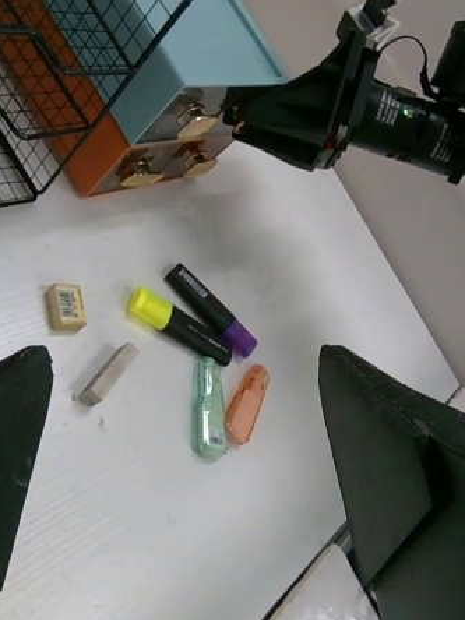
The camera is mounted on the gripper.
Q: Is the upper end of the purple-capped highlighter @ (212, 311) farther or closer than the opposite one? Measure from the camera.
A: Closer
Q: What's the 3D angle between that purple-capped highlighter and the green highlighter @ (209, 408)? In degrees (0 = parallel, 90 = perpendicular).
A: 59°
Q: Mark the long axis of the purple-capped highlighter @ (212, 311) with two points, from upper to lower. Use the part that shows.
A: (171, 270) and (252, 351)
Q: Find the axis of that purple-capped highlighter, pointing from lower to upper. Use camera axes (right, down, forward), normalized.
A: [-0.69, -0.70, -0.17]
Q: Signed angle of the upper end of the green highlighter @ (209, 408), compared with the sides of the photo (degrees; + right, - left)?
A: -2
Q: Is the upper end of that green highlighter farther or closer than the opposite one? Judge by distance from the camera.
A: Farther
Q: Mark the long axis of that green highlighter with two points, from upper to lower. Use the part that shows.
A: (207, 357) and (211, 460)
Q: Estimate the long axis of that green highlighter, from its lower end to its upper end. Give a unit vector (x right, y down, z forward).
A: [-0.06, -0.82, 0.57]
